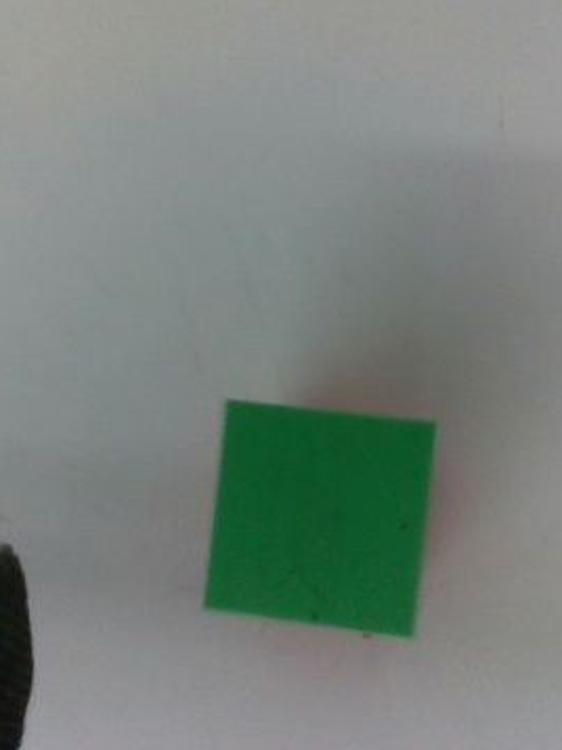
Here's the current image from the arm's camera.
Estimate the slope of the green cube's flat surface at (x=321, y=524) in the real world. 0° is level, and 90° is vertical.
3 degrees
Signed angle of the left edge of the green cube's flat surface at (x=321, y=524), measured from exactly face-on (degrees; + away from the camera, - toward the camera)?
2
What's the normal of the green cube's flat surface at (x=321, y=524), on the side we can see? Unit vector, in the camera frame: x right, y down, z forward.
(-0.08, -0.13, -0.99)
